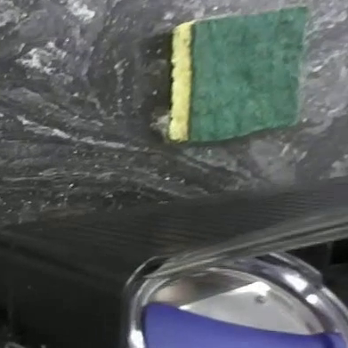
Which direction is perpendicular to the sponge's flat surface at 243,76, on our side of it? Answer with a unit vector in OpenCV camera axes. x=0.68, y=0.05, z=-0.74
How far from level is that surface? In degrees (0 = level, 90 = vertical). 3°
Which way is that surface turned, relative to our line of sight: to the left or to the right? to the right
